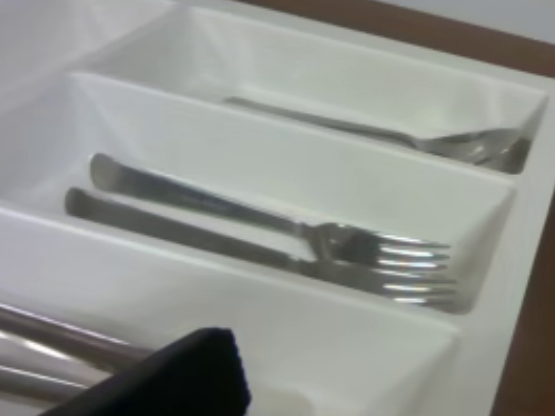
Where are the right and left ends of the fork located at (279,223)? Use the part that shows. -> (445,270) and (87,168)
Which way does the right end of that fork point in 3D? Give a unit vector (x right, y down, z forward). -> [0.87, 0.28, -0.41]
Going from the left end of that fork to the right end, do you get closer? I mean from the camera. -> yes
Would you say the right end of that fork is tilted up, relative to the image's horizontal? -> no
